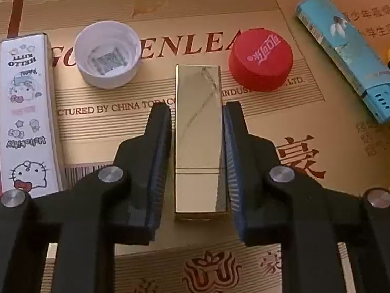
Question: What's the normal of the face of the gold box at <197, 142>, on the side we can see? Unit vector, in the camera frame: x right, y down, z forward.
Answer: x=0.04, y=-0.33, z=-0.94

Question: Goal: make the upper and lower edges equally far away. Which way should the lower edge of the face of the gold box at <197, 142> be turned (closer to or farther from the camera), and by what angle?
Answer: turn it 20° farther from the camera

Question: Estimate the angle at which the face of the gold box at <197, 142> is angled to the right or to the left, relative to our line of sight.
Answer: 3° right

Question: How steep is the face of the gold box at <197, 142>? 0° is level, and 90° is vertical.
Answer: 4°

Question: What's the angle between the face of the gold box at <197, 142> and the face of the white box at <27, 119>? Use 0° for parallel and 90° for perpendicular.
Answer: 4°

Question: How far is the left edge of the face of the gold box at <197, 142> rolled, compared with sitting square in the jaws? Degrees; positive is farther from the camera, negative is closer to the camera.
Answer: -2

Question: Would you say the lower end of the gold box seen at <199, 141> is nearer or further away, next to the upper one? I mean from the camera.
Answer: nearer

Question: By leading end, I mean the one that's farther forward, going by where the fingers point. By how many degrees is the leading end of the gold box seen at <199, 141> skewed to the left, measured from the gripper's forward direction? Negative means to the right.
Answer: 3

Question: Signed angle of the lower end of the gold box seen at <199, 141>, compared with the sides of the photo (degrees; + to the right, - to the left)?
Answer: 3

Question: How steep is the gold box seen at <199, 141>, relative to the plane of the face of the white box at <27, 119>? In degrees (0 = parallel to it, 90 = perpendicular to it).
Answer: 1°

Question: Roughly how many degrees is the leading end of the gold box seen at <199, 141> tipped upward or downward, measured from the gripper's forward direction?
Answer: 35° up

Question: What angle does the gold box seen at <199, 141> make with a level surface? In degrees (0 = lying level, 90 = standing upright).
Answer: 1°

